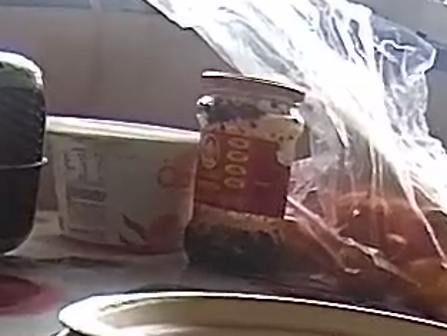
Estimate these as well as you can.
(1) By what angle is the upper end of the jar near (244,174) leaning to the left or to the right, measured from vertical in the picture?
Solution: Right by 8 degrees.
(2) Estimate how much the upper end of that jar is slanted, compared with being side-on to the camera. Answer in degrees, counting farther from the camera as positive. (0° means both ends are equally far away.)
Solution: -5
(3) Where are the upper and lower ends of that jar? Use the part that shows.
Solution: (256,76) and (229,273)
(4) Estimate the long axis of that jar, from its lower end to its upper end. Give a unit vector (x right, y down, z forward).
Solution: x=0.15, y=-0.99, z=-0.07
